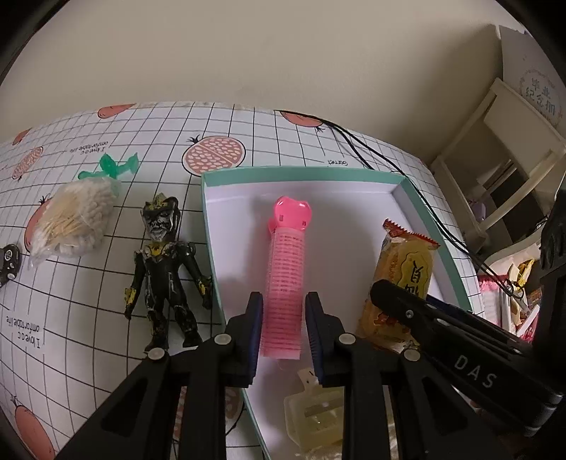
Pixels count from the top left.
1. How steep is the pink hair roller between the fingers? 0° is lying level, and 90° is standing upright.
5°
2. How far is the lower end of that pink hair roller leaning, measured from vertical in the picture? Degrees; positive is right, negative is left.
-4
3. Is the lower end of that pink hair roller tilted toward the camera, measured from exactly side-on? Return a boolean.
true
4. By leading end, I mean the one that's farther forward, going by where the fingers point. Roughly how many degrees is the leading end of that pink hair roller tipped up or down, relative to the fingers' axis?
up by 50°
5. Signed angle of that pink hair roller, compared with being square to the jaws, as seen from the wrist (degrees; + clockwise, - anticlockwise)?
6
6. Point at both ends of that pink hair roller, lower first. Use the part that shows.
(x=278, y=359) and (x=290, y=196)
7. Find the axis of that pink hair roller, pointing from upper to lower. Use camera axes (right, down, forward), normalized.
[-0.07, 0.88, -0.47]
